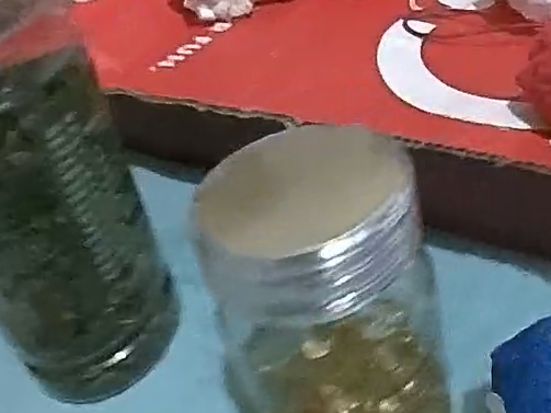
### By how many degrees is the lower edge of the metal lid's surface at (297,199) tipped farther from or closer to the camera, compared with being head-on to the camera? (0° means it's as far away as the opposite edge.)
Closer by 51 degrees

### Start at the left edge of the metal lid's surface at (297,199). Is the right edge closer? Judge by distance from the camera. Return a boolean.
True

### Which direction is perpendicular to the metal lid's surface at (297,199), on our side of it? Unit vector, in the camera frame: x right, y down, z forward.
[-0.26, -0.75, -0.61]

